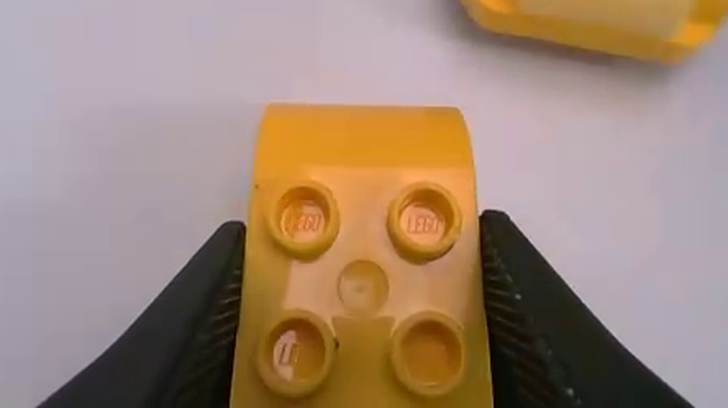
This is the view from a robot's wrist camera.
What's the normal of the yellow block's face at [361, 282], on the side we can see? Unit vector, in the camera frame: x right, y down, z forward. x=0.02, y=-0.20, z=-0.98
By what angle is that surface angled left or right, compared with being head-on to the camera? right by 1 degree
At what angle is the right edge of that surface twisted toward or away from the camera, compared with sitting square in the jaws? away by 1 degree
